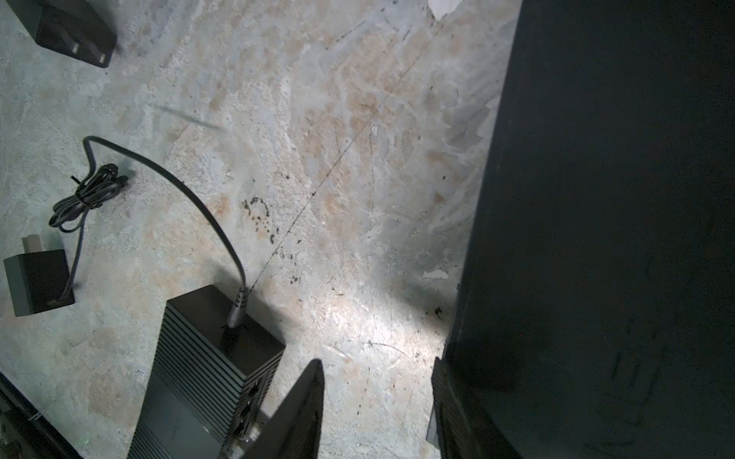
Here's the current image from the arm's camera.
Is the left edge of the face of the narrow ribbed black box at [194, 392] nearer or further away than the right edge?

Further away.

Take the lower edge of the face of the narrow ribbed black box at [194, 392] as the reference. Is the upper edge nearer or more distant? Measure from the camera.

Nearer.

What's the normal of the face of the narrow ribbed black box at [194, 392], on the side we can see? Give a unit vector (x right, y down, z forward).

(-0.39, 0.12, -0.91)

